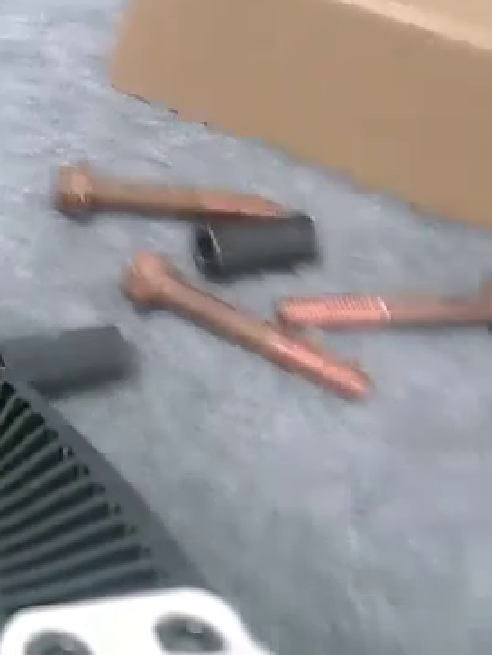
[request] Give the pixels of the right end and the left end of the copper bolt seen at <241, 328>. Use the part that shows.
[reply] <369, 392> and <127, 272>
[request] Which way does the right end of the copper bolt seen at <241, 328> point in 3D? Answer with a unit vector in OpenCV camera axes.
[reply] (0.88, 0.45, 0.14)
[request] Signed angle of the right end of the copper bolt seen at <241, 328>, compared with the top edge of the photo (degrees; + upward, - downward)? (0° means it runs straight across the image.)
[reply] -26
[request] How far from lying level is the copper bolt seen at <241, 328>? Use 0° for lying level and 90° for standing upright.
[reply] 4°.
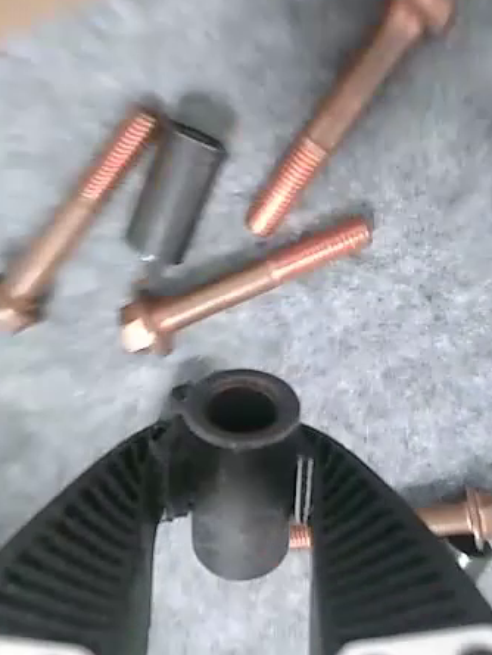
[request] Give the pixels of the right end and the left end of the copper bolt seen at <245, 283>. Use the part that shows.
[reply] <370, 229> and <119, 337>
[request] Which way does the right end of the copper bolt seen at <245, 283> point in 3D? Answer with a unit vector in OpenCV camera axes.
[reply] (0.91, -0.39, -0.17)
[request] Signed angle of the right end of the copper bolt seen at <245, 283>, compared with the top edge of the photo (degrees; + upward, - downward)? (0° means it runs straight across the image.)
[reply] 23
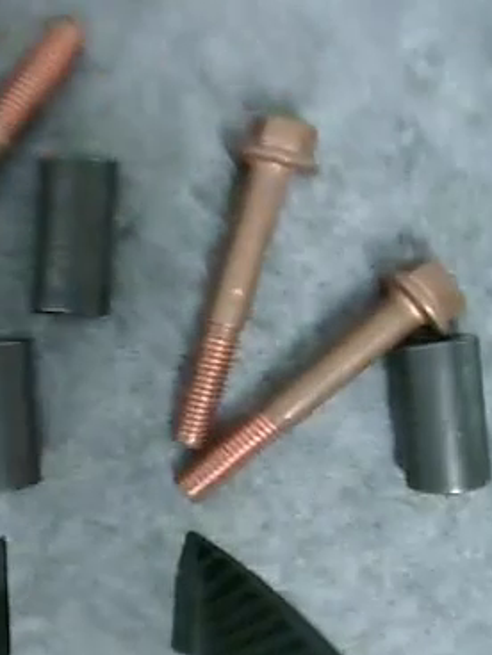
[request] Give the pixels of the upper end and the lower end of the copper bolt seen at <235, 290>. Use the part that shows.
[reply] <287, 117> and <187, 447>
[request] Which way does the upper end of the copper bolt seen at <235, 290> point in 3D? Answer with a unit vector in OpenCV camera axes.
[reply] (0.28, -0.96, -0.03)
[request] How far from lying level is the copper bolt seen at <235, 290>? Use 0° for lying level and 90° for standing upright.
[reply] 4°.
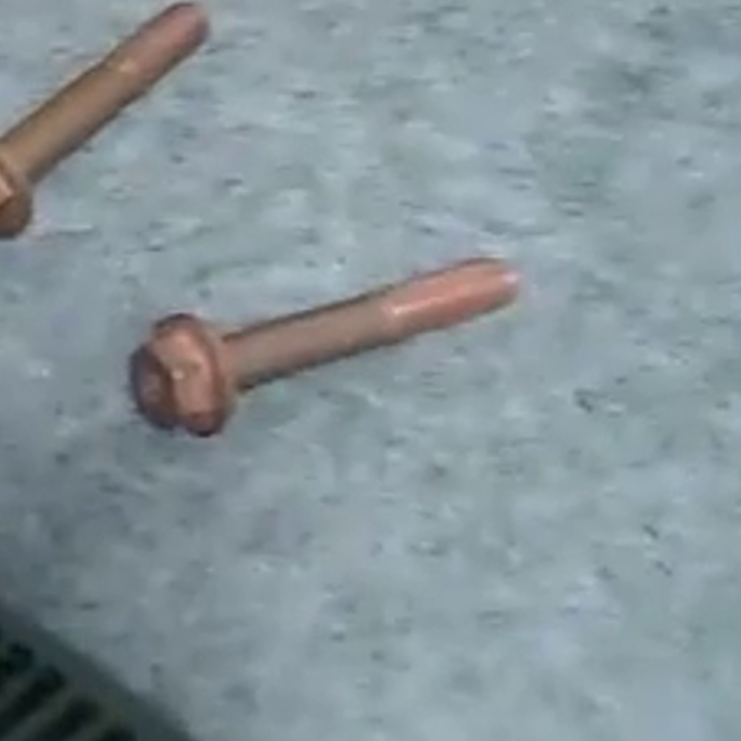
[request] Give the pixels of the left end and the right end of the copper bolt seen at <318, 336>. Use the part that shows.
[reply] <131, 389> and <518, 279>
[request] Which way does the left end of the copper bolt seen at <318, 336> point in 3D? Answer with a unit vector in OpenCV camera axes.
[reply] (-0.74, 0.24, -0.63)
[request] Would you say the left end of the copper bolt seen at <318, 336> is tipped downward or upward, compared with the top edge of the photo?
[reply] Down.
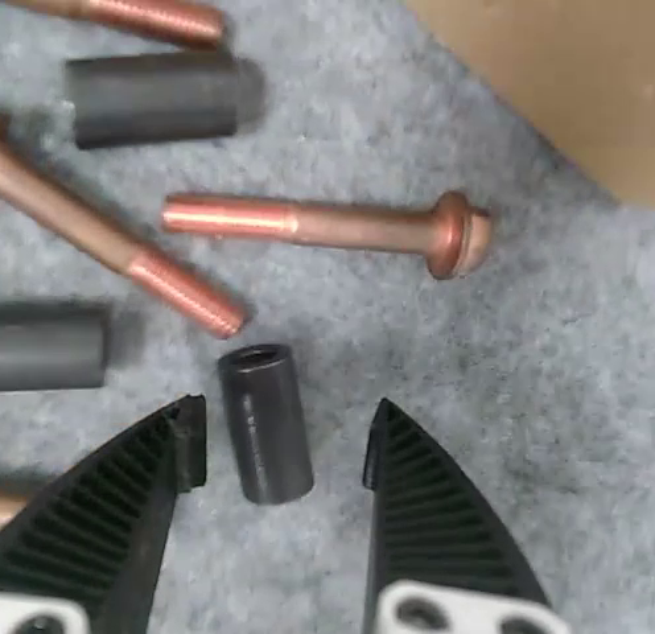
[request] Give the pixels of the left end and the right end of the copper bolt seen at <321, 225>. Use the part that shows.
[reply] <161, 210> and <491, 240>
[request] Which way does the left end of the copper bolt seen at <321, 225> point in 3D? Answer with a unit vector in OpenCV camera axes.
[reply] (-0.96, -0.07, -0.27)
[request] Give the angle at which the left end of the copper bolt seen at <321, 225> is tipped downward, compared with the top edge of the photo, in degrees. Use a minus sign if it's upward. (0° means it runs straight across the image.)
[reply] -5
